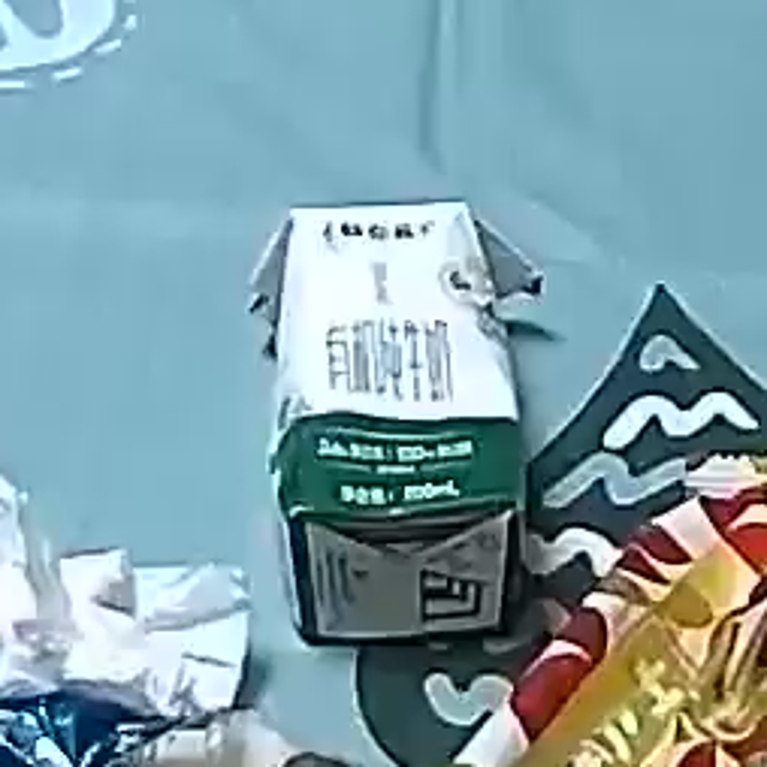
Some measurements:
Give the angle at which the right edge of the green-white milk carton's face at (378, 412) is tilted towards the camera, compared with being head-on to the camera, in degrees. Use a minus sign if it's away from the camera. -4
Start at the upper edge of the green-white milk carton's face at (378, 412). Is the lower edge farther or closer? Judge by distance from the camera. closer
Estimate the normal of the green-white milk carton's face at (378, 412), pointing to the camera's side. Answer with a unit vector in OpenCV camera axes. [0.05, -0.72, -0.69]
